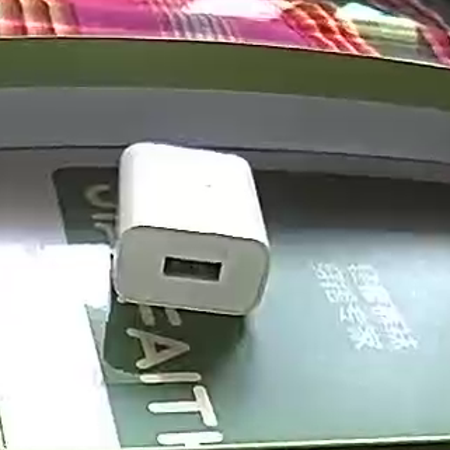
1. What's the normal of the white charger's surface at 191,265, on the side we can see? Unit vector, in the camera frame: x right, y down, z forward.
(0.09, 0.44, -0.89)
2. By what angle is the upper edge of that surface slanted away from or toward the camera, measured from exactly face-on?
29 degrees toward the camera
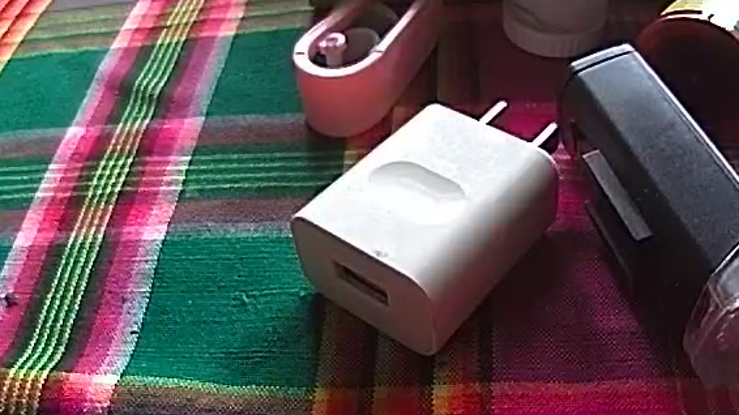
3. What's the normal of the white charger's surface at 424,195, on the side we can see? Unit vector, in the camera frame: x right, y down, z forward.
(-0.10, -0.72, -0.69)
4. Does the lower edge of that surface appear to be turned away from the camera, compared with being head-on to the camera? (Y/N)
N
